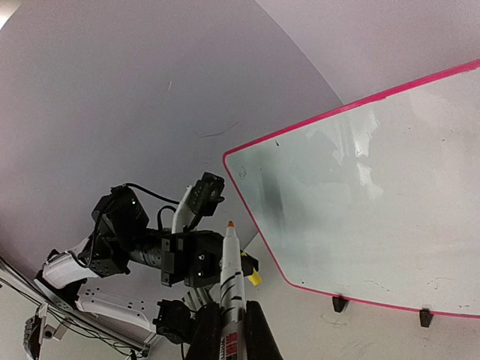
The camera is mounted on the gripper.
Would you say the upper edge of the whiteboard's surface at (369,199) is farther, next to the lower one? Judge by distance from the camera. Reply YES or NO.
NO

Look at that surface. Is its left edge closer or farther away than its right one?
farther away

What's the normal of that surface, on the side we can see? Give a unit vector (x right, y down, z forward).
x=-0.69, y=0.48, z=-0.53

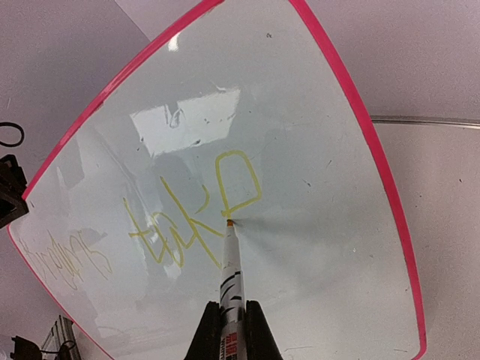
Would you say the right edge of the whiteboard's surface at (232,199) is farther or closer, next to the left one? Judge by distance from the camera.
closer

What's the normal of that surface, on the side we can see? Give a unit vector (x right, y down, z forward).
x=-0.27, y=0.37, z=-0.89

